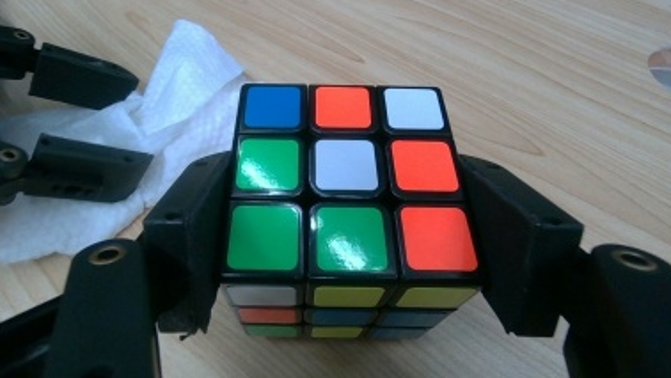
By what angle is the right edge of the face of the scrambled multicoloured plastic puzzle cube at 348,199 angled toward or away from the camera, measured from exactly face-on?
7 deg away from the camera.

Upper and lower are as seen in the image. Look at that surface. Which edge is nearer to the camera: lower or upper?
The lower edge.

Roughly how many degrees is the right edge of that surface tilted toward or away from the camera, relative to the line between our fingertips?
0 deg.

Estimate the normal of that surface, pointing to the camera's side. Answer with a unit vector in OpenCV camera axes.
x=0.07, y=-0.53, z=-0.84

